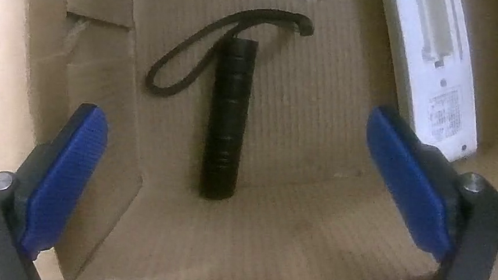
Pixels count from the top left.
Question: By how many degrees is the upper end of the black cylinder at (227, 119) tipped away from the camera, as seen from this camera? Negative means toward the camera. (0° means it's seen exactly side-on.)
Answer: -9

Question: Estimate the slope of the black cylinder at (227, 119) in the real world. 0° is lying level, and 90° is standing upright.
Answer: 12°

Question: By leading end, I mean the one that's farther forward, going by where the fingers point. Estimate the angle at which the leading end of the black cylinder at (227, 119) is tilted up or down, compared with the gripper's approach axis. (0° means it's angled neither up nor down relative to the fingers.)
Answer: 66° up

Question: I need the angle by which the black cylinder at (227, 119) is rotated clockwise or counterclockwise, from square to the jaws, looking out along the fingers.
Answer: 12° clockwise

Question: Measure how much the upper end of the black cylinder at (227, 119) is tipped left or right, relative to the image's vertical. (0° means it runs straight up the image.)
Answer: 11° right

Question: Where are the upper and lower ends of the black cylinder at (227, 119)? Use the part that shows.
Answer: (243, 38) and (211, 199)

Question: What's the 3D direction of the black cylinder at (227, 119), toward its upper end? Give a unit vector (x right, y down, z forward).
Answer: x=0.19, y=-0.96, z=-0.20

